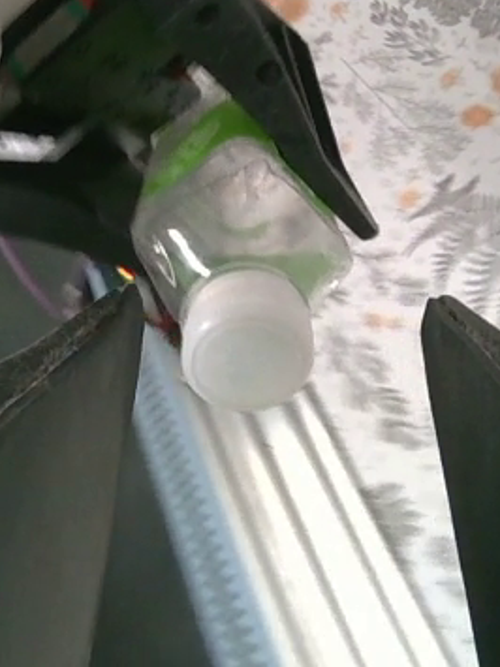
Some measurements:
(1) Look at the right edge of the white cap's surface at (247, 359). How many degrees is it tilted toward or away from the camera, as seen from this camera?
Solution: 0 deg
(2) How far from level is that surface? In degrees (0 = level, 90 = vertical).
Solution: 51 deg
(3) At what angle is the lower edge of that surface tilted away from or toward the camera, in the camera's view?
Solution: away from the camera by 25 deg
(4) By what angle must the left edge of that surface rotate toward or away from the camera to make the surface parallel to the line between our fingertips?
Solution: turn it away from the camera by 3 deg
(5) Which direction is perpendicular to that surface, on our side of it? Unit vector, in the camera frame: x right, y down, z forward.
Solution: [0.00, 0.40, -0.92]
